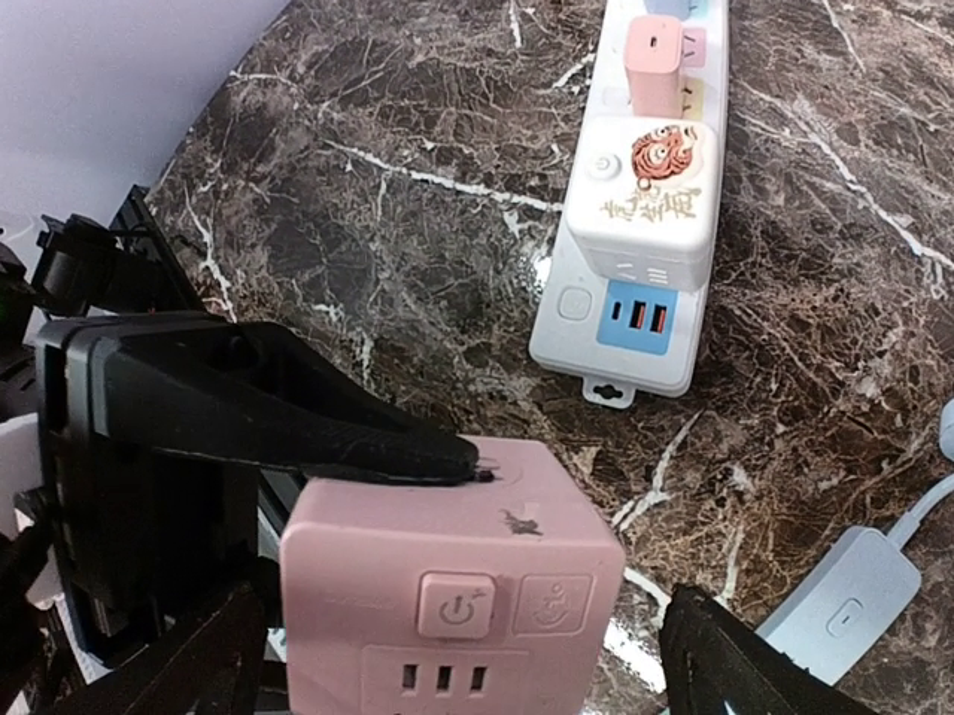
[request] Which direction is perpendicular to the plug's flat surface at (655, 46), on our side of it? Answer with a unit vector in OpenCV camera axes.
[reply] [-0.40, -0.19, -0.90]
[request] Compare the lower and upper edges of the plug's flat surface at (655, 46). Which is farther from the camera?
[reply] upper
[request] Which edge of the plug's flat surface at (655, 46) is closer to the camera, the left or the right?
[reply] right
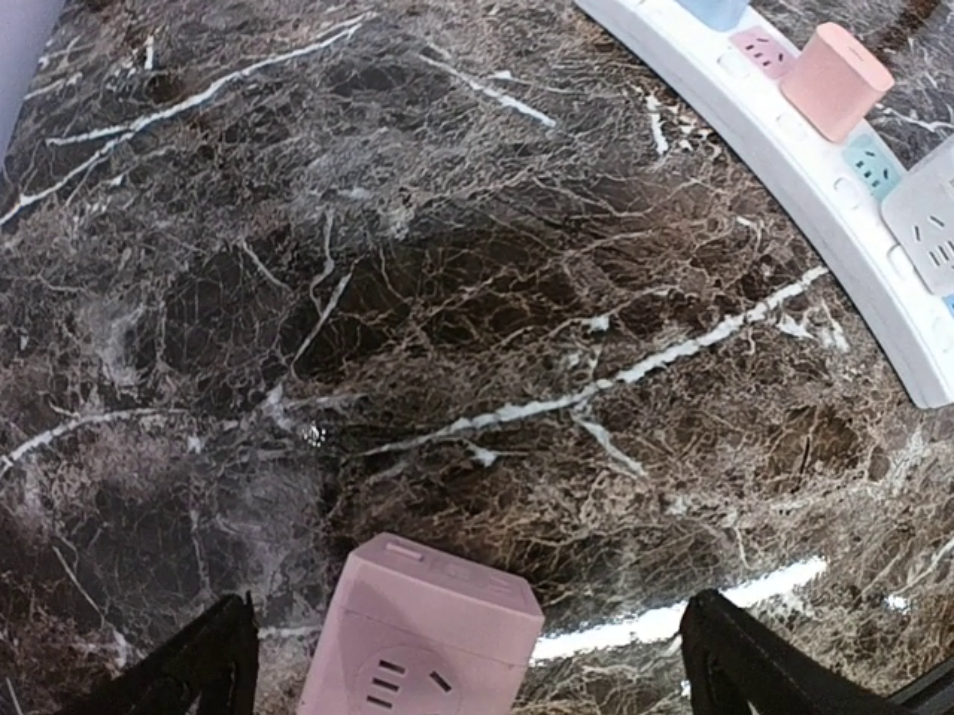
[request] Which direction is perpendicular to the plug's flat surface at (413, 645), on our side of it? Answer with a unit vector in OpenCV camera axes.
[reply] [-0.02, -0.20, -0.98]
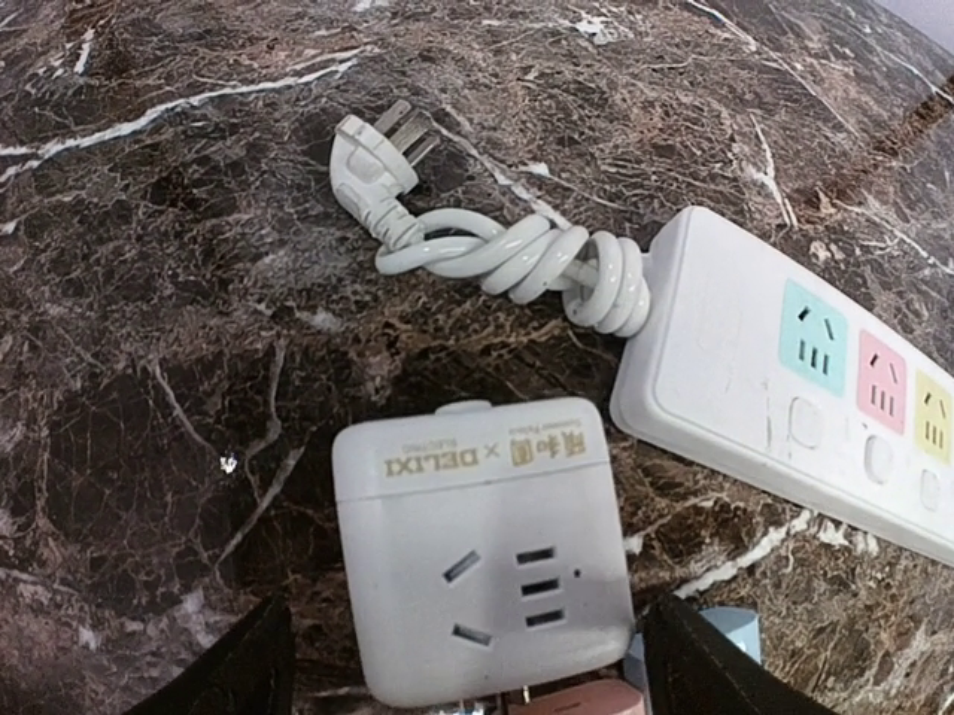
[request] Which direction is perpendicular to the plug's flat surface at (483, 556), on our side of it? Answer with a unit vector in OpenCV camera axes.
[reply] [0.14, -0.26, -0.96]
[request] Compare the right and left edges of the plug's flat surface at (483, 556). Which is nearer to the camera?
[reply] left
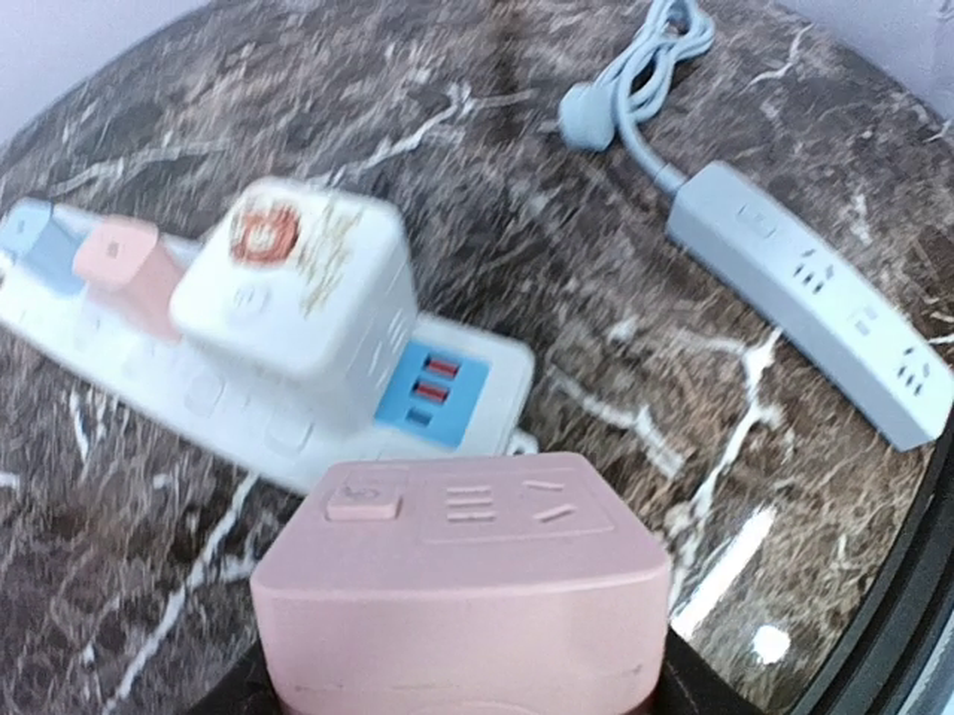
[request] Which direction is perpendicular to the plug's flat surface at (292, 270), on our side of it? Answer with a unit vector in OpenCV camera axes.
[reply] [0.02, -0.42, -0.91]
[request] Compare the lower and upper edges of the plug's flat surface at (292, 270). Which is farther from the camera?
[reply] upper
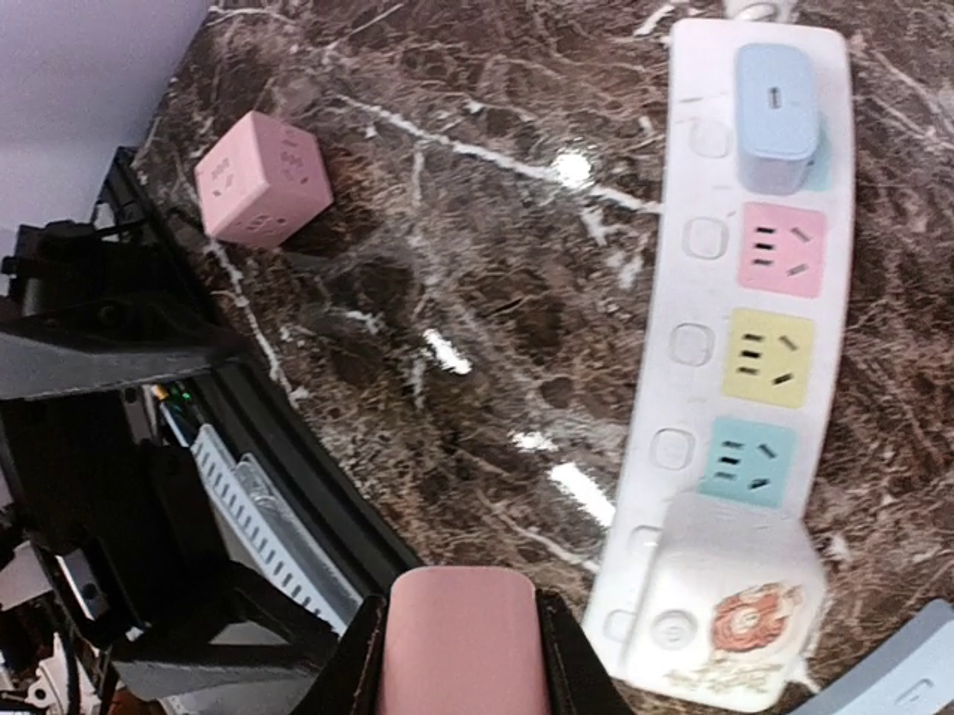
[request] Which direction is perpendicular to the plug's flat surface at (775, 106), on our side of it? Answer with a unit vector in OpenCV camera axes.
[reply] [-0.48, 0.03, -0.88]
